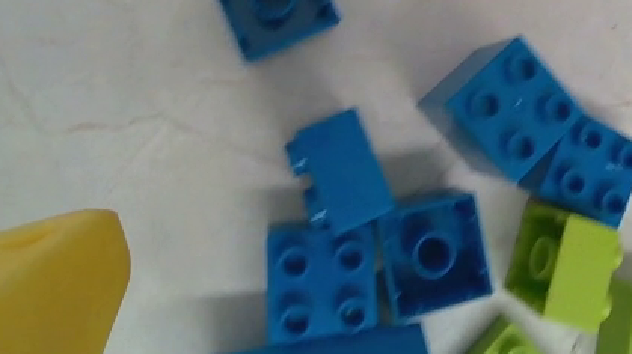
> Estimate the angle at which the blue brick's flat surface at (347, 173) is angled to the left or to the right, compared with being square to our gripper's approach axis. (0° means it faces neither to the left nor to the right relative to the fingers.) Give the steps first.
Normal (right, down, forward): (0.03, 0.08, -1.00)
Fingers: (0.13, -0.66, 0.74)
Result: 14° right
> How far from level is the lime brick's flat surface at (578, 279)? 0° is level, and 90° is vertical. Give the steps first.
Normal (right, down, forward): (0.02, 0.11, -0.99)
Up: (0.08, 0.10, -0.99)
Result: 3°
